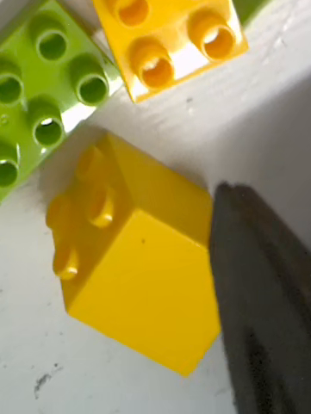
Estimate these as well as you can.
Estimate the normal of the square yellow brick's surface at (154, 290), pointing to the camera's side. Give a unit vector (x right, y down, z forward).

[0.26, 0.58, -0.77]

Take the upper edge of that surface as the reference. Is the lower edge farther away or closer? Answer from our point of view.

Farther away

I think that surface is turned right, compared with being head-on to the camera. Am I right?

Yes

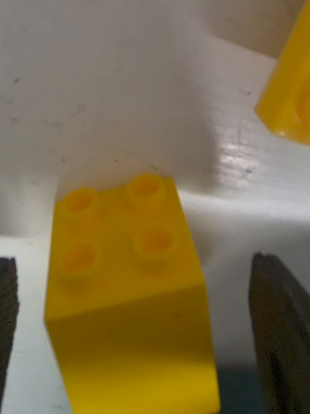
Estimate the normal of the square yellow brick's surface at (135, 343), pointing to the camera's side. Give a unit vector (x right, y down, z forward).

[0.14, 0.64, -0.76]

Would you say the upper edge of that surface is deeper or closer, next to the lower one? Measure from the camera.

Closer

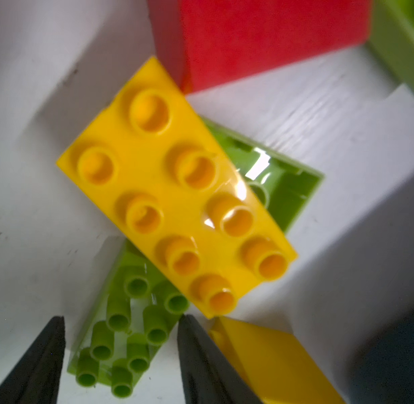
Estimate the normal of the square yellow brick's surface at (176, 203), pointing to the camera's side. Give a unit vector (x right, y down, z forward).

[0.32, 0.35, -0.88]

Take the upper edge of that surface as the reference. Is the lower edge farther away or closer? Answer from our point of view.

Farther away

